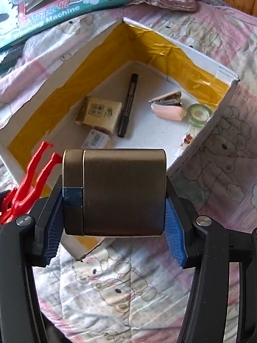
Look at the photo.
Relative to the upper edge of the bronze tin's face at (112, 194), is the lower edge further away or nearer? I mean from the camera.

further away

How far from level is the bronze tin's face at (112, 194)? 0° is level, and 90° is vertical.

21 degrees

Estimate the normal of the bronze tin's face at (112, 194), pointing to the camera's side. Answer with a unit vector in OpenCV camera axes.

[0.06, 0.09, -0.99]

